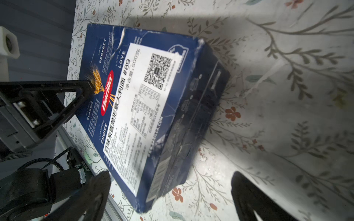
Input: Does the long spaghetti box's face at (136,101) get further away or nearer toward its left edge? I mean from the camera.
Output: Further away.
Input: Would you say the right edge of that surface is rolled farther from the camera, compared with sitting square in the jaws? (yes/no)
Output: No.
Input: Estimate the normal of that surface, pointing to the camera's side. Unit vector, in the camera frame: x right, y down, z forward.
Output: (-0.56, -0.01, -0.83)
